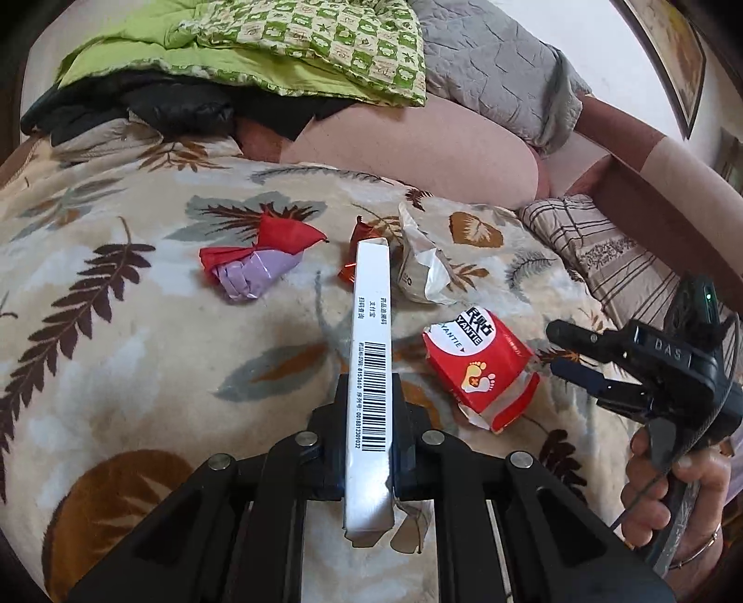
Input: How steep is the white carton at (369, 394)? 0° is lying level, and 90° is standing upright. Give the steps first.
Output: Ends: upper (372, 237); lower (366, 547)
Axis, lower to upper (right, down, forward): (0.01, -0.81, 0.58)
Up: (0.33, -0.69, -0.64)
Result: 11 degrees
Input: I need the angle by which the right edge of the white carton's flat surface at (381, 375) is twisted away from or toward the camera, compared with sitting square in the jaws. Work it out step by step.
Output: Normal (right, down, forward): (0.20, -0.57, -0.80)
Line between the fingertips: (1.00, 0.01, 0.02)
Result: Away by 10 degrees
